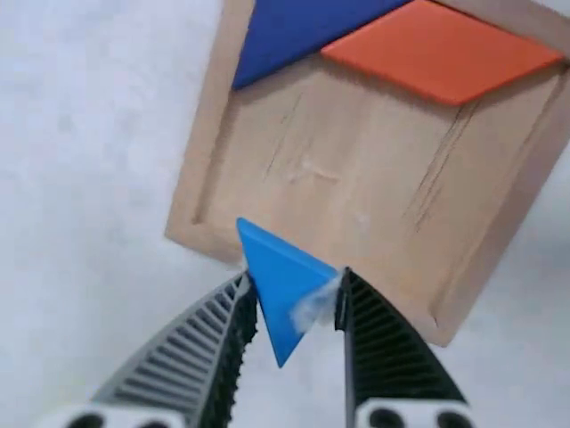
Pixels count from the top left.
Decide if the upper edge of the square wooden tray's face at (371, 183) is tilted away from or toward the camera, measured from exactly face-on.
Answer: Toward
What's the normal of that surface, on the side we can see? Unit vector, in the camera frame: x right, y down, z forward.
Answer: x=-0.02, y=0.38, z=-0.92
